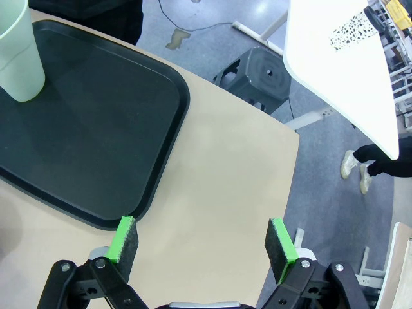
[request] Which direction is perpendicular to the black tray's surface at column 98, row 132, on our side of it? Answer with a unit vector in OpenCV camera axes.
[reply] x=0.36, y=-0.19, z=-0.91
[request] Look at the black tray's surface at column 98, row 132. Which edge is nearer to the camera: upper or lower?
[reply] Lower
